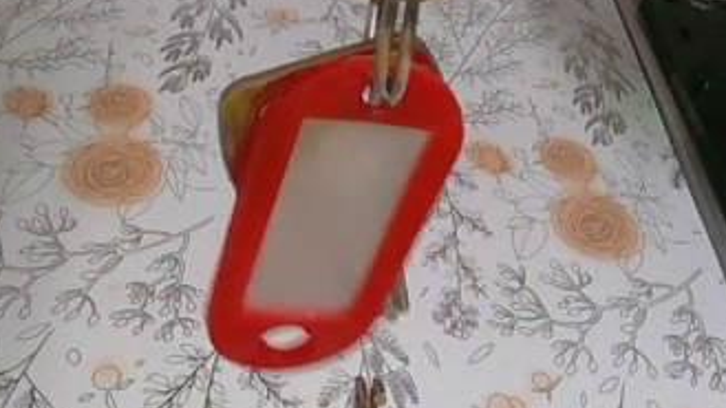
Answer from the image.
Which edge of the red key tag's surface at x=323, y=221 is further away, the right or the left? Right.
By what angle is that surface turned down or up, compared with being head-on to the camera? 43 deg down.
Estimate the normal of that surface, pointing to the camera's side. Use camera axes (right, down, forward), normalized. x=0.20, y=0.66, z=-0.73
